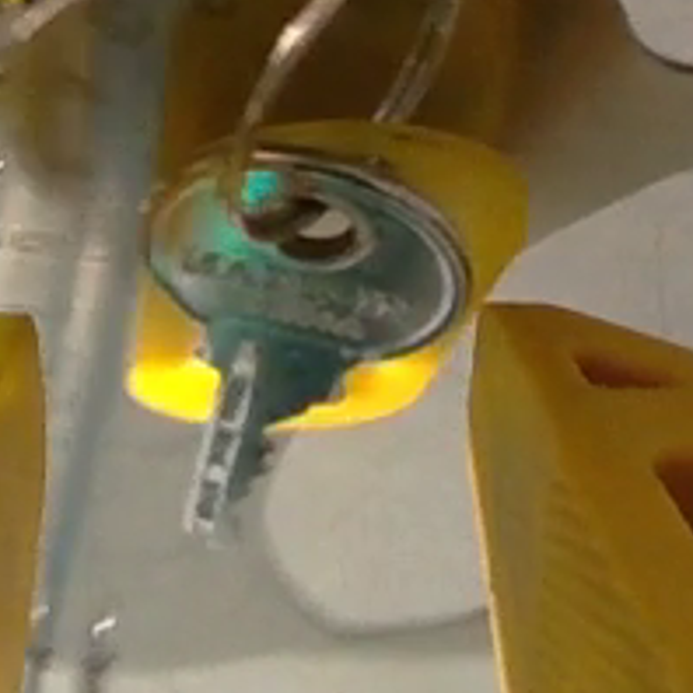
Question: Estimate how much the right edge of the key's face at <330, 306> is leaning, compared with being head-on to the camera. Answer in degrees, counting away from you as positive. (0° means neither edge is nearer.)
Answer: -2

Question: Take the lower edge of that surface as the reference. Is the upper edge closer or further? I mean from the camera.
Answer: Closer.

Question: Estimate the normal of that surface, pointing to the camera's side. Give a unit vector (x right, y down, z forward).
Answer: x=-0.02, y=0.57, z=-0.82

